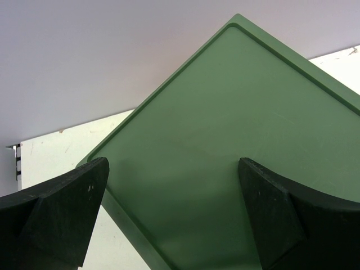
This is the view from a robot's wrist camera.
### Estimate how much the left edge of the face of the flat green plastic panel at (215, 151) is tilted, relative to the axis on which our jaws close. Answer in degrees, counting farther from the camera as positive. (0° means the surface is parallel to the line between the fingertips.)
10

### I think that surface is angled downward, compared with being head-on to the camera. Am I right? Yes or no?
No

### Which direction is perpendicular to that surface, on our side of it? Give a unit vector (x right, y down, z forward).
(-0.19, -0.22, -0.96)

